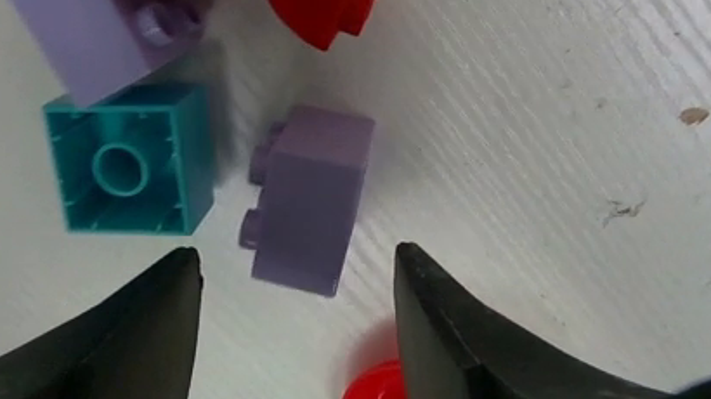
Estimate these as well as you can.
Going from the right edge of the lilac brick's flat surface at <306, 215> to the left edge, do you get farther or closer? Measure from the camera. farther
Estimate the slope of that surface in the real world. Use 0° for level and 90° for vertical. 1 deg
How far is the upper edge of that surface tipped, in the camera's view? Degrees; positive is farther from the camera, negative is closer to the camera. -25
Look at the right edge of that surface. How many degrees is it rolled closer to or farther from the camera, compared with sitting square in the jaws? closer by 8 deg
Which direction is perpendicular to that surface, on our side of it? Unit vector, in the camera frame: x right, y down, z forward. (-0.09, 0.39, -0.92)
